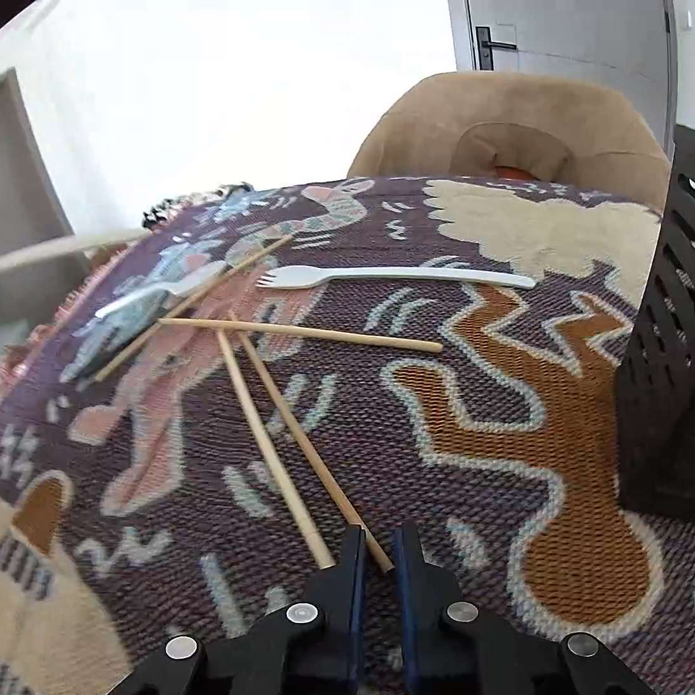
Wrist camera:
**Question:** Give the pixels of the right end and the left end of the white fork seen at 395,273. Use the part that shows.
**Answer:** 535,281 and 255,279

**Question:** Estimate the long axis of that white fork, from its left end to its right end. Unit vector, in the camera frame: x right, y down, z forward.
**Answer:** (0.94, 0.04, -0.34)

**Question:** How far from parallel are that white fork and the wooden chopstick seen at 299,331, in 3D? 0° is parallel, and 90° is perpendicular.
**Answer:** 9°

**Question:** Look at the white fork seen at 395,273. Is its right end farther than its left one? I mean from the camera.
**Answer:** no

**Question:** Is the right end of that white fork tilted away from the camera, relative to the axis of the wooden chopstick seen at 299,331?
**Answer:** yes

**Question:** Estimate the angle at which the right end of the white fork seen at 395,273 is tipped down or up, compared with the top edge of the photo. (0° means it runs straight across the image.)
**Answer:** 0°

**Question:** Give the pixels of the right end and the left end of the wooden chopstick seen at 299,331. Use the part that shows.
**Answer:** 441,350 and 157,321

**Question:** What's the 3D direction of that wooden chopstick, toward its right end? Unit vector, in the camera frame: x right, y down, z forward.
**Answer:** (0.88, 0.13, -0.45)

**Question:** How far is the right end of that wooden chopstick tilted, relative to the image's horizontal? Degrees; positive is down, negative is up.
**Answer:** 6

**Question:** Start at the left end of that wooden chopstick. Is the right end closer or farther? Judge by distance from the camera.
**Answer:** closer

